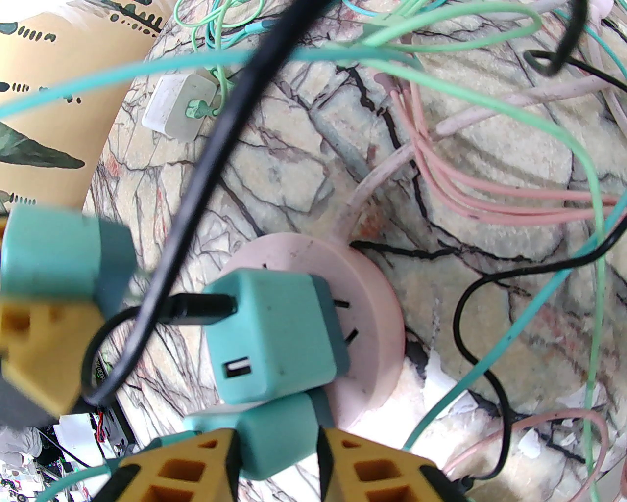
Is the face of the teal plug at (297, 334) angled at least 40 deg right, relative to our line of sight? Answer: yep
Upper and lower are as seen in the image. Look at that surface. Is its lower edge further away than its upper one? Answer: nope
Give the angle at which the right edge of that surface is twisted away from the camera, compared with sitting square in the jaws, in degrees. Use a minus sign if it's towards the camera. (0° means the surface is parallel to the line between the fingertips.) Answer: 47
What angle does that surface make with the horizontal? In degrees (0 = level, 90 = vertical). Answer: 87 deg
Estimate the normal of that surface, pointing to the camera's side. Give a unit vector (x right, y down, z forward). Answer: (0.78, -0.34, -0.53)
